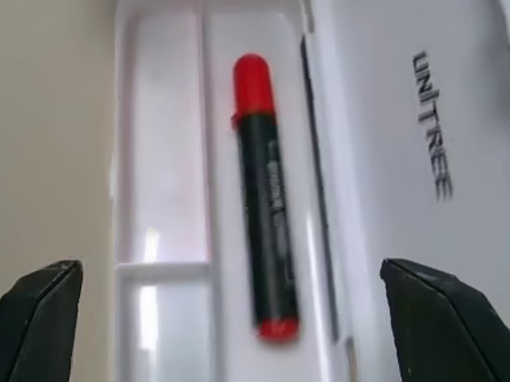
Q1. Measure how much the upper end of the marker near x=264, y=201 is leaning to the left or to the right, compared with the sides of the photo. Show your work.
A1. Ends: upper x=248, y=54; lower x=278, y=342
Result: 6 degrees left

